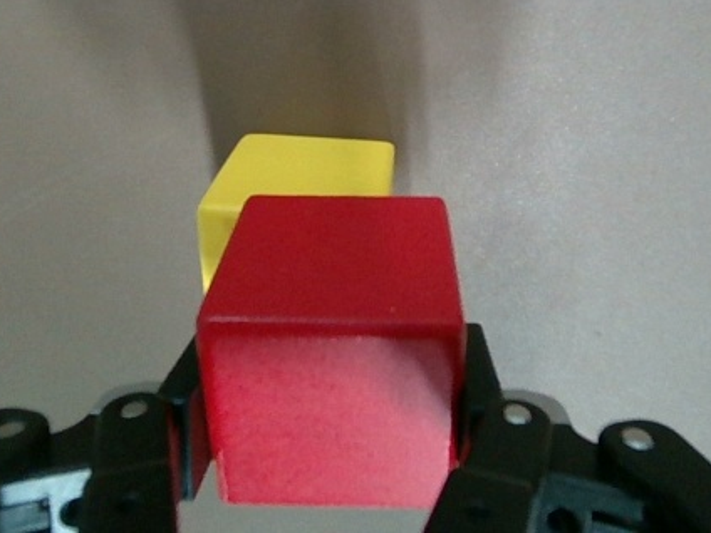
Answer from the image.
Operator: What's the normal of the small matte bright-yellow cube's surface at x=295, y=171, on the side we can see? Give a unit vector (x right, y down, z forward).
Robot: [0.06, -0.82, -0.56]
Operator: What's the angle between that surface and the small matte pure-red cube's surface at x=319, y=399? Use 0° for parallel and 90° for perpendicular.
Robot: 87°.
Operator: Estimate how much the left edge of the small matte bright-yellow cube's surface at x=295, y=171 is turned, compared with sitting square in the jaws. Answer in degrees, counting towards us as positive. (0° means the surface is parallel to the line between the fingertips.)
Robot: 6
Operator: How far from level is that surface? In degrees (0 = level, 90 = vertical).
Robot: 89°.
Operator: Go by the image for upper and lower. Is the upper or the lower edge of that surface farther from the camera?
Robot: Upper.
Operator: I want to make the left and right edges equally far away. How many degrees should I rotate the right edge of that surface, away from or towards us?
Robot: Turn it 3° towards us.
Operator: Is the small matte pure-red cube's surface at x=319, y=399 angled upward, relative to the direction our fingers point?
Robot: No.
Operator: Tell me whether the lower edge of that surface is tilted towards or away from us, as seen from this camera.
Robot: Away.
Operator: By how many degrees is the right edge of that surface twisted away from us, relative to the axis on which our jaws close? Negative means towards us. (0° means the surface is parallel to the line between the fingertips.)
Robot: -1
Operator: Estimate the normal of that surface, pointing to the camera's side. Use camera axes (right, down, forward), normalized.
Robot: [-0.04, 0.52, -0.86]
